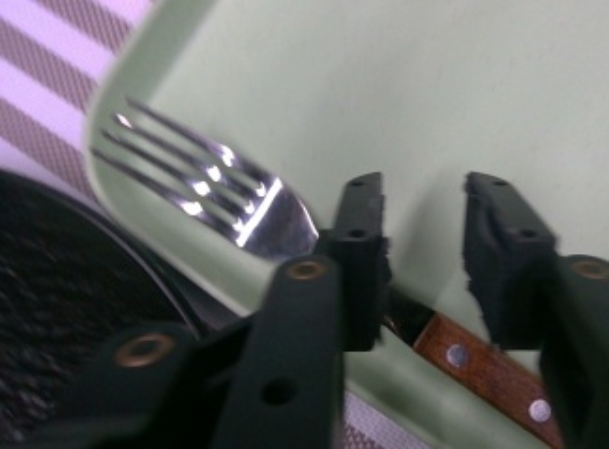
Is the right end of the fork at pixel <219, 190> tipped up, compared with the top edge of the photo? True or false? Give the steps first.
Ends: right <311, 248>; left <108, 121>
Result: False
